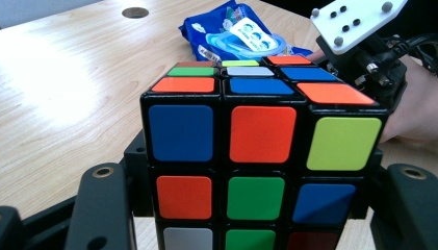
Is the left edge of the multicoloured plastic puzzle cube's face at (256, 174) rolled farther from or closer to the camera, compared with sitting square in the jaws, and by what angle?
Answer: farther by 3°
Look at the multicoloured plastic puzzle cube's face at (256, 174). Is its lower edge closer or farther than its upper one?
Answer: farther
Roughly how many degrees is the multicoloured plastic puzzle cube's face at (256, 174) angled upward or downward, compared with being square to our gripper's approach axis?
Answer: down by 5°
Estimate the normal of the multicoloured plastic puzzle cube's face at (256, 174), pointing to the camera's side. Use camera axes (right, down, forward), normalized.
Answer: [-0.04, 0.38, -0.92]
